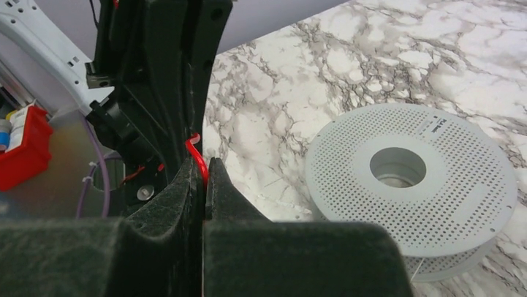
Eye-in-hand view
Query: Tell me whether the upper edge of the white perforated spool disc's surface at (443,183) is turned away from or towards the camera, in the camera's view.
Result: away from the camera
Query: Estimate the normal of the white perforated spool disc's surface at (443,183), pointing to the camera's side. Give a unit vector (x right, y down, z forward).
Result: [-0.20, -0.63, -0.75]
